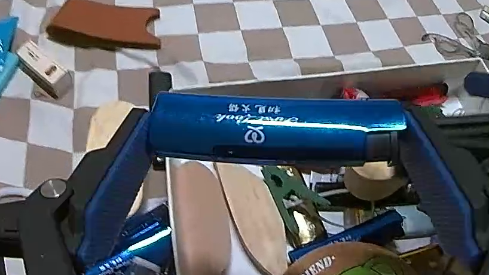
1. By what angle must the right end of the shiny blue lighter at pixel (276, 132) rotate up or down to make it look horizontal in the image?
Turn it 2° up.
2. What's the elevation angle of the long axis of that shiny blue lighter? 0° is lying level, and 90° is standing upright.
7°.
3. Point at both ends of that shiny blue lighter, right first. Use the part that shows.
(406, 132) and (146, 122)
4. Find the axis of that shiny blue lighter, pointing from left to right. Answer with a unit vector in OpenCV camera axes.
x=1.00, y=0.05, z=-0.05
